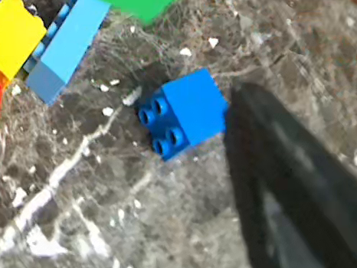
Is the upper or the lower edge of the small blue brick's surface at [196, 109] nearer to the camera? the lower edge
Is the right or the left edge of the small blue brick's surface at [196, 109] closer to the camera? the left edge
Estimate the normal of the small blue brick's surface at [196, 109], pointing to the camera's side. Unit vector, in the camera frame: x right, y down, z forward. x=0.51, y=-0.34, z=-0.79
